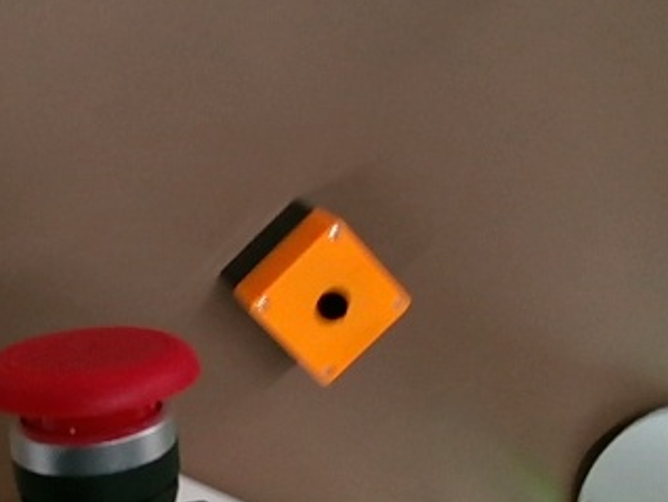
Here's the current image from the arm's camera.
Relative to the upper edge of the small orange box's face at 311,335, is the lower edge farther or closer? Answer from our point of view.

farther

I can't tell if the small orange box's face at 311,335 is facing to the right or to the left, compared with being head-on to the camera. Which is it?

to the right

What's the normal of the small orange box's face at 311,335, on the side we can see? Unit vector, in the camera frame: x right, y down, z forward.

(0.41, 0.27, -0.87)

